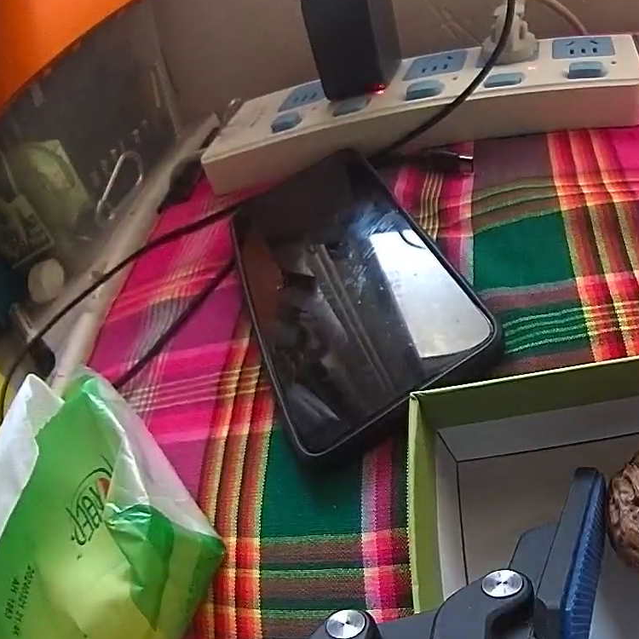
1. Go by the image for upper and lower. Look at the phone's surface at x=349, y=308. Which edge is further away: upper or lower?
Upper.
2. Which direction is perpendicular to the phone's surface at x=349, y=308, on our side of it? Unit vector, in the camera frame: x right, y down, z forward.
(-0.41, -0.63, -0.65)
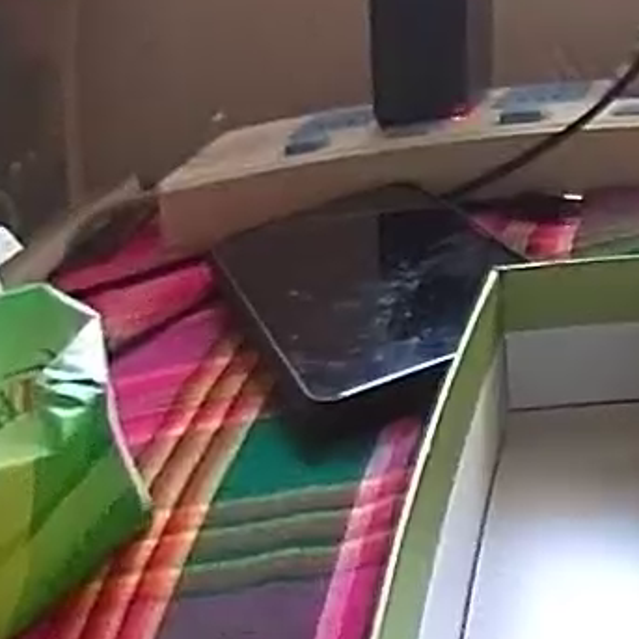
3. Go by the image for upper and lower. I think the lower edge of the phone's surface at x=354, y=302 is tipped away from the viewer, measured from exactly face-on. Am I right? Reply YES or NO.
NO
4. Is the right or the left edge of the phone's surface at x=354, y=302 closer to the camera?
Right.
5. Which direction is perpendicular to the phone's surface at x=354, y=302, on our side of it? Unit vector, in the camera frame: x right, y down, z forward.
(-0.19, -0.91, -0.37)
